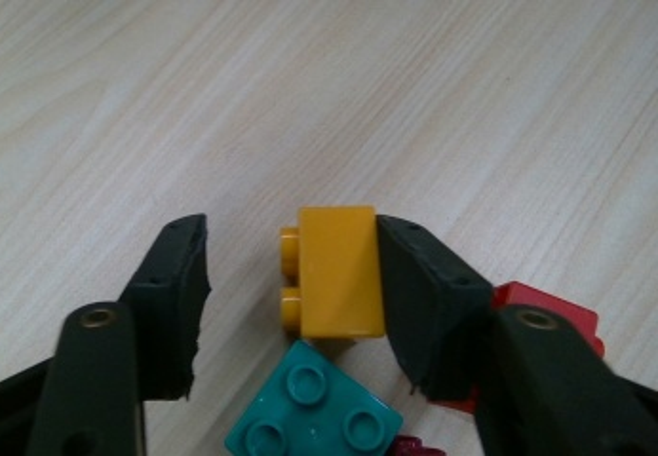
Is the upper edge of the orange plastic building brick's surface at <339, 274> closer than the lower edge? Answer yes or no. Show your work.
Normal (right, down, forward): (0.19, -0.33, -0.93)
Result: No
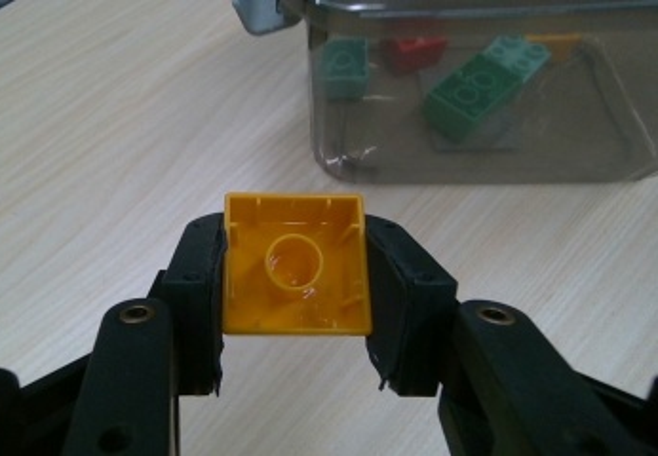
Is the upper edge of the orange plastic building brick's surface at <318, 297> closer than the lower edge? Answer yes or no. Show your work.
Normal (right, down, forward): (0.19, -0.46, -0.87)
Result: No
